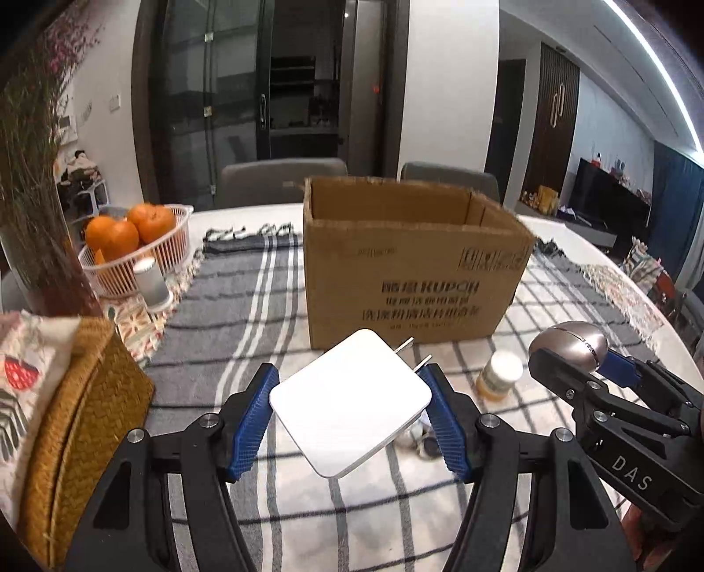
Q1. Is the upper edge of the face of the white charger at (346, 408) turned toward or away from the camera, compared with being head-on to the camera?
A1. away

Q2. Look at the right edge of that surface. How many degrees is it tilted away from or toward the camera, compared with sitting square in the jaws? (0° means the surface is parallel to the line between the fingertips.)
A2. 4° toward

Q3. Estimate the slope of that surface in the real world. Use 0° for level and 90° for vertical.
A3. 15°

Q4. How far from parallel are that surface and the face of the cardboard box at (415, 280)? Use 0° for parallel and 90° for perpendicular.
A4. 79°

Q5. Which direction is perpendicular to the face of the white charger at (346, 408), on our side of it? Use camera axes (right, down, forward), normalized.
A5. [-0.06, -0.65, -0.76]

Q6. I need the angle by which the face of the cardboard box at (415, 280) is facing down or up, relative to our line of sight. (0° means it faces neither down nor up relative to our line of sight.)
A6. 39° down

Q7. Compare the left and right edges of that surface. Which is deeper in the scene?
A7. right

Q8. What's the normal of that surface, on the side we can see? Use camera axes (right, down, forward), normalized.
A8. [0.10, 0.62, -0.78]

